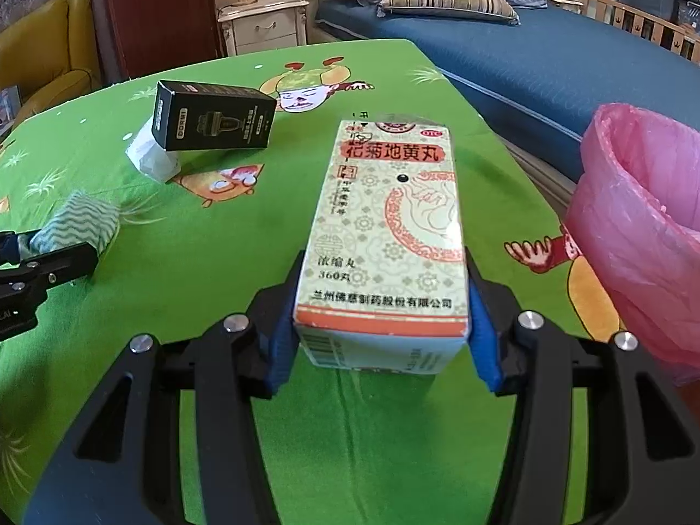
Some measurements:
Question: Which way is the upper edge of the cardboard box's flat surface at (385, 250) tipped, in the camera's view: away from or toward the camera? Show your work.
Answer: Normal (right, down, forward): (-0.08, -0.52, -0.85)
Result: away

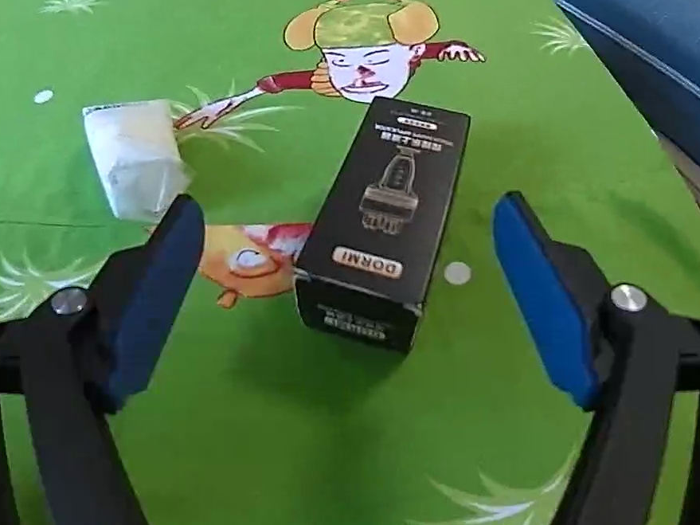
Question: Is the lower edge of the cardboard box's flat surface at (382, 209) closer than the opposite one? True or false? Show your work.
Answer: Normal (right, down, forward): (0.02, -0.53, -0.85)
Result: true

